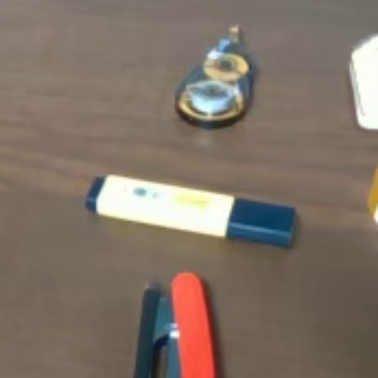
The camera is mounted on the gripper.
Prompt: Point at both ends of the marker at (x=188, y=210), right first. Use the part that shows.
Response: (x=294, y=229) and (x=87, y=192)

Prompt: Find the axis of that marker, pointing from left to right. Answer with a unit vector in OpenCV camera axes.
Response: [0.97, 0.17, -0.18]

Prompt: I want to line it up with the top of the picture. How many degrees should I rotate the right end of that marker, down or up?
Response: Turn it up by 10°.

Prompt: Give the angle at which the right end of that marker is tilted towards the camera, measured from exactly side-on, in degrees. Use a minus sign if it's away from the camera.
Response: 10

